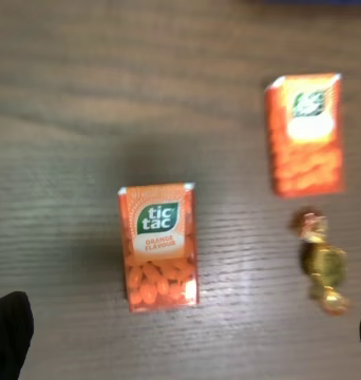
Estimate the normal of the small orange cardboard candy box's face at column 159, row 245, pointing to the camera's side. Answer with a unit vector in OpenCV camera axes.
(0.12, 0.08, -0.99)
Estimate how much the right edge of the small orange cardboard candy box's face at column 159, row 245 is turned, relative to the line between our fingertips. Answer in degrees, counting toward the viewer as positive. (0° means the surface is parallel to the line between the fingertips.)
-12
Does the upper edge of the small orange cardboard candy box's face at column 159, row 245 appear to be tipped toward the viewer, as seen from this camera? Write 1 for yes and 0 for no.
1
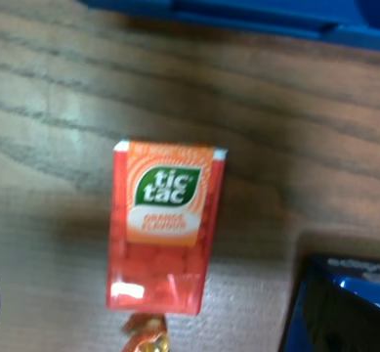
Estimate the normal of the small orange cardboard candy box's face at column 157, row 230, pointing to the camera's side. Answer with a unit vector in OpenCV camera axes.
(0.13, 0.24, -0.96)
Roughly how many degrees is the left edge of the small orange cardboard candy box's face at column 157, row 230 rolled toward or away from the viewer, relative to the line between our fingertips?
toward the viewer by 3°
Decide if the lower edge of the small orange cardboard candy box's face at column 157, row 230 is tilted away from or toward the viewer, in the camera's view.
away from the viewer
